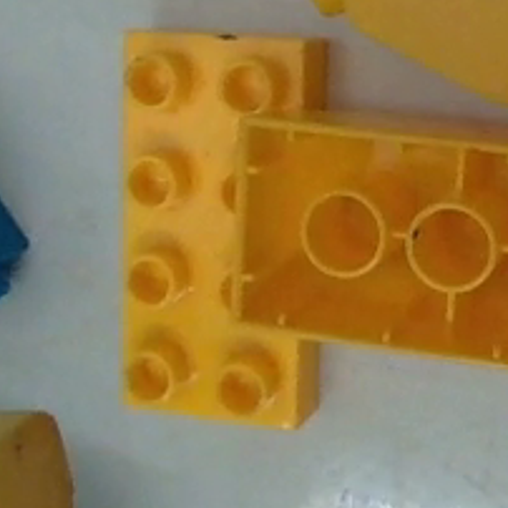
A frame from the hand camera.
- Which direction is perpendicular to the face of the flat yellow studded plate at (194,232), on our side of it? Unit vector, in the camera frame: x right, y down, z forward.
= [-0.44, 0.22, -0.87]
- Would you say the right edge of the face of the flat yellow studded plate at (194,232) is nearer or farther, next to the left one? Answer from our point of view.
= Nearer
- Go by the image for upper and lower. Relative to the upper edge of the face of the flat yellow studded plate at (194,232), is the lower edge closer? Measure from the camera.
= No
